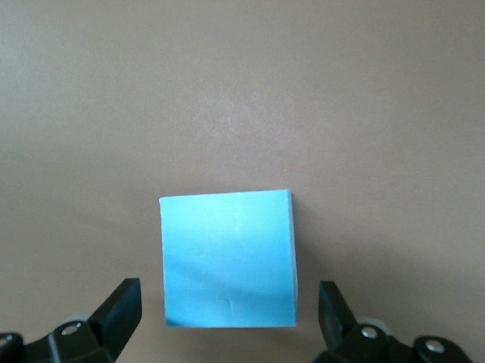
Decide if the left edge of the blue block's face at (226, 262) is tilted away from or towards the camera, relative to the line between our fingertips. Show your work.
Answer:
Normal (right, down, forward): x=-0.18, y=-0.06, z=-0.98
Line between the fingertips: x=1.00, y=-0.01, z=-0.03
Result: away from the camera
